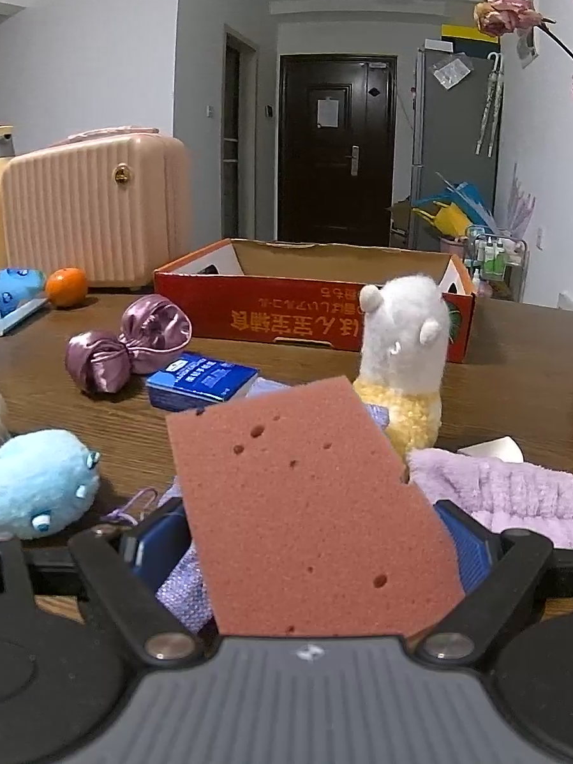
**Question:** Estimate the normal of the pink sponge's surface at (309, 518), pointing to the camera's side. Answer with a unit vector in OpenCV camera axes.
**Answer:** [0.00, -0.75, -0.66]

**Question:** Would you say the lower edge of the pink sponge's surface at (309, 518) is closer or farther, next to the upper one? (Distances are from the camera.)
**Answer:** Closer

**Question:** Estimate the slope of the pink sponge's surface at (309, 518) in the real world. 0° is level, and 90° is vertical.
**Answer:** 15 deg

